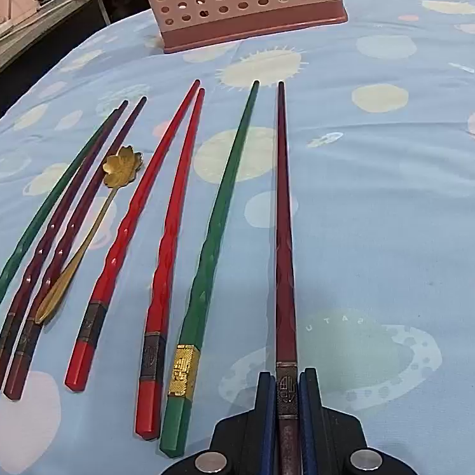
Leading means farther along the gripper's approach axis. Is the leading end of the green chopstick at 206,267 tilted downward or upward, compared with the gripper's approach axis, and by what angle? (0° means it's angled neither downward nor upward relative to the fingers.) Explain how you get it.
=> Ends: upper 257,81; lower 169,456
Axis, lower to upper (right, down, forward): (0.15, -0.75, 0.64)
Fingers: (0.12, -0.13, 0.98)
Result: 41 degrees up
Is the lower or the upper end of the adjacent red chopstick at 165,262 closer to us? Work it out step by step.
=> Ends: upper 202,87; lower 146,439
Axis, lower to upper (right, down, forward): (0.02, -0.74, 0.67)
Result: Lower
